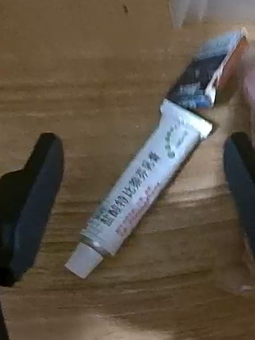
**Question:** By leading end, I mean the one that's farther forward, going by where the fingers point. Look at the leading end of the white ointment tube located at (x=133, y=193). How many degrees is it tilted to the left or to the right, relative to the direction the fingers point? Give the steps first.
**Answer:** Ends: upper (x=190, y=110); lower (x=74, y=273)
Axis, lower to upper (right, down, forward): x=0.54, y=-0.75, z=0.39
Fingers: x=0.03, y=-0.57, z=0.82
Result: To the right by 35°

